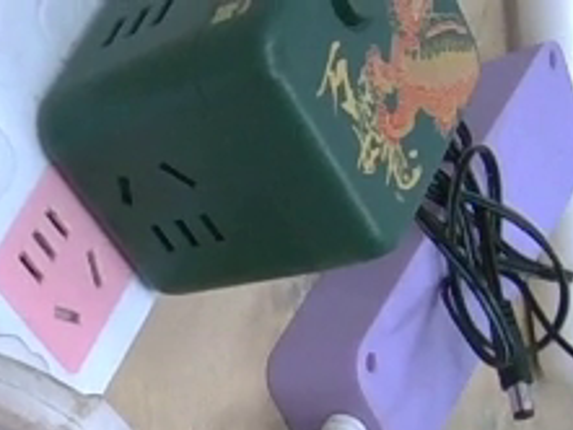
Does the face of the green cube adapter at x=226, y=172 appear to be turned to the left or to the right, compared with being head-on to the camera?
to the left

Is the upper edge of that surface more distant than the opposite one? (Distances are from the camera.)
no

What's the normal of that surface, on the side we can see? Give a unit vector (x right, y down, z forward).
x=-0.36, y=0.64, z=-0.68

